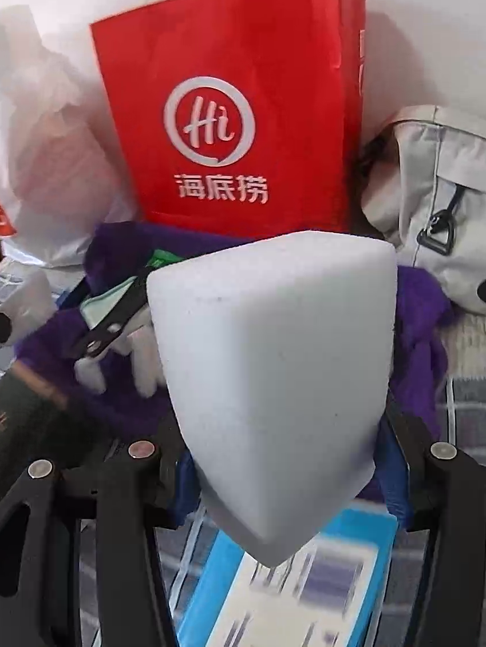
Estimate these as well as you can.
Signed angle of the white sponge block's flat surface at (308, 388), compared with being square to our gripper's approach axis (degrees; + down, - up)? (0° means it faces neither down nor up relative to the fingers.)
-1
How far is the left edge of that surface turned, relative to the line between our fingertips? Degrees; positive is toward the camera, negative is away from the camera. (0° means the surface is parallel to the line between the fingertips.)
39
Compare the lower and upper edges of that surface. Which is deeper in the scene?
The lower edge
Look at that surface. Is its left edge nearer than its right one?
Yes
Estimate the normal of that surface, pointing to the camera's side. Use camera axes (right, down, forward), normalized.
x=0.51, y=0.25, z=-0.82
